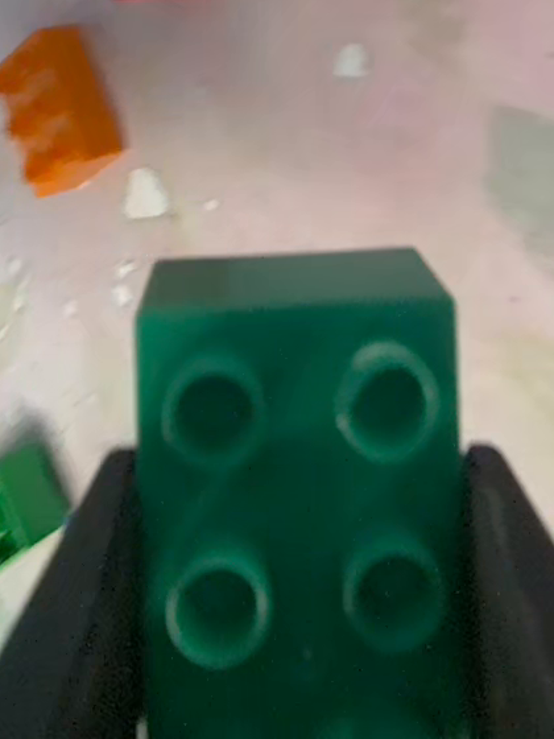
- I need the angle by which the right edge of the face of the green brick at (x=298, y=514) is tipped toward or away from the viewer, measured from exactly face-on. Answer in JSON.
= {"direction": "away", "degrees": 1}
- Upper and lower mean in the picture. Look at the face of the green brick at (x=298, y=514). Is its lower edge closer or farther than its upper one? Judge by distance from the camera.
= Farther
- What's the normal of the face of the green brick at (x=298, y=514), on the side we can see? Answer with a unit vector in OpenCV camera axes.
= (0.00, 0.34, -0.94)
